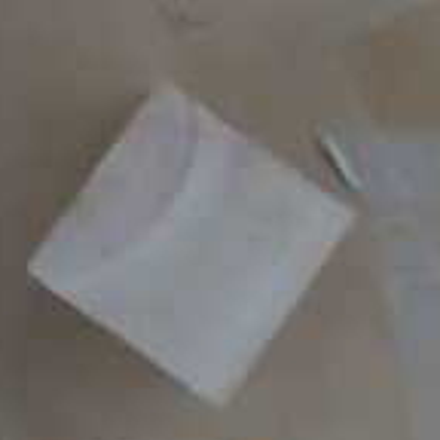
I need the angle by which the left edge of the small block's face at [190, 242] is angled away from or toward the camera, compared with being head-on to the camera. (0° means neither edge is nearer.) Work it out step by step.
Normal (right, down, forward): [0.05, 0.02, -1.00]
Result: 1° toward
